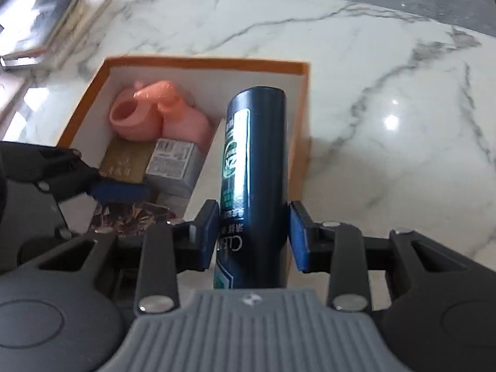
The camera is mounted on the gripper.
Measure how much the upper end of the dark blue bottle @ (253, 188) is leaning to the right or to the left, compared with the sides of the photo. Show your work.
Ends: upper (256, 86); lower (250, 290)
Result: to the right by 2°
